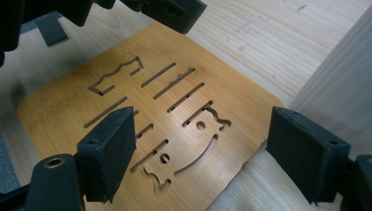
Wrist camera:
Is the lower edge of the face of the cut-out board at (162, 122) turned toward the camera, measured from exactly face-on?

Yes.

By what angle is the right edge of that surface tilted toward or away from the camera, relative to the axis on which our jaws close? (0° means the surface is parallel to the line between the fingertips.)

3 degrees toward the camera.

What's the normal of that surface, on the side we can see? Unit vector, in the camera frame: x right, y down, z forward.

x=-0.04, y=-0.50, z=-0.86

